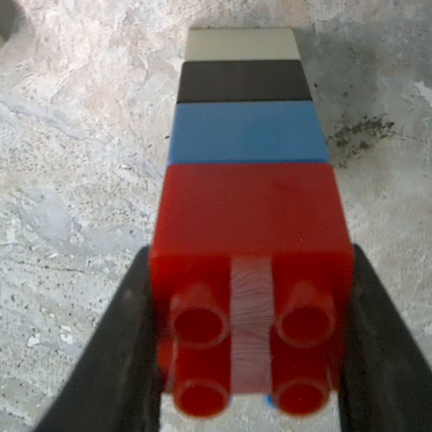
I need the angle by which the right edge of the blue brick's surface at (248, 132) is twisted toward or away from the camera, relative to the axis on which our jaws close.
2 degrees away from the camera.

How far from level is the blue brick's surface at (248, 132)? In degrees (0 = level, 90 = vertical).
90 degrees.

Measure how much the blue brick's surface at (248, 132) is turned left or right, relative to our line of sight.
4 degrees right.

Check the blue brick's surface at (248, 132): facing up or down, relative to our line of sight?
Up.

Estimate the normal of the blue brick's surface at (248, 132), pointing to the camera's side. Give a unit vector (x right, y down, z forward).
[0.01, -0.72, -0.69]

